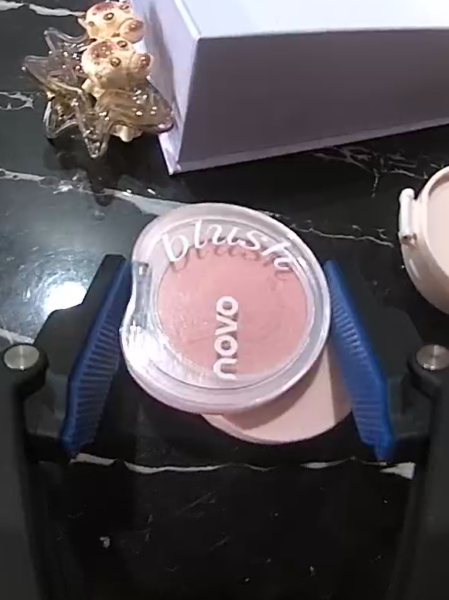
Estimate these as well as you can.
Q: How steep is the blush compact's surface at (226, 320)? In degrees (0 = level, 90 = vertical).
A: 4 degrees.
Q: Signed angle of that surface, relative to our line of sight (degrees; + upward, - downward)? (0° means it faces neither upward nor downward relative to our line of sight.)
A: 21
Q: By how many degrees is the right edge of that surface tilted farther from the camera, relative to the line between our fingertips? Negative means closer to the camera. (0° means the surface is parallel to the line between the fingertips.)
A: 7
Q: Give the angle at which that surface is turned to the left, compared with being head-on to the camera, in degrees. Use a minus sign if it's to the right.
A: -8
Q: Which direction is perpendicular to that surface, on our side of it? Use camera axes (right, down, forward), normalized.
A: (0.12, -0.39, -0.91)
